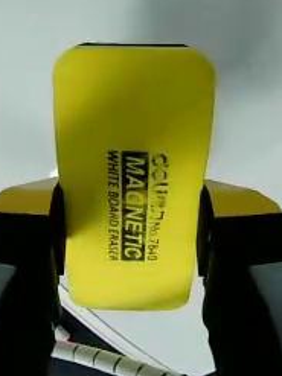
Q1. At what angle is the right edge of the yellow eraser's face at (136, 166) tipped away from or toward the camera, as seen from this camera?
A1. 1 degree away from the camera

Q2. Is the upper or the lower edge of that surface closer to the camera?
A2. the upper edge

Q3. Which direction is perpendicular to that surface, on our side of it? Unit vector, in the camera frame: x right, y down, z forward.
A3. x=0.03, y=0.38, z=-0.92

